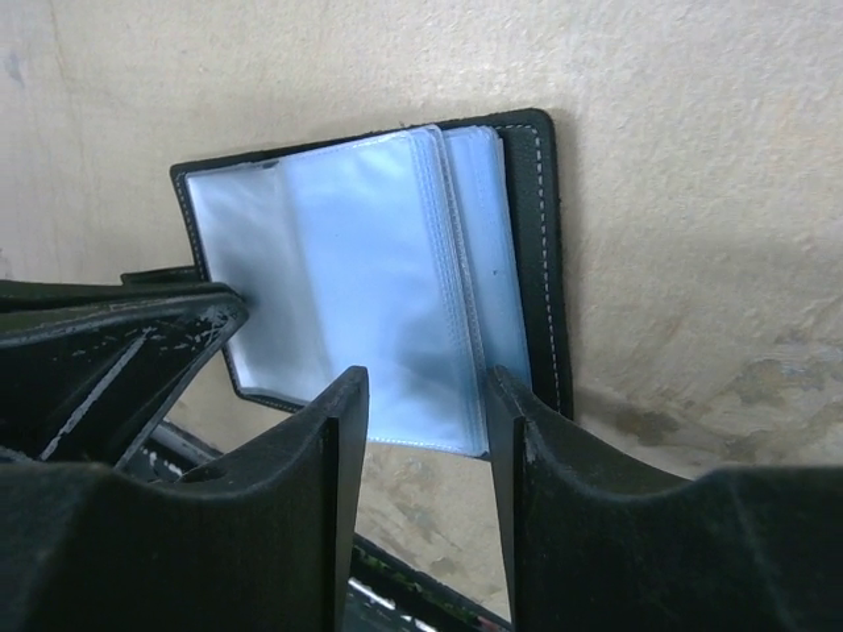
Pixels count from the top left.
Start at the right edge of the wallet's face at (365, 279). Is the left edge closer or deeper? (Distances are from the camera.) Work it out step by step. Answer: Normal (right, down, forward): [-0.59, 0.33, -0.74]
Result: deeper
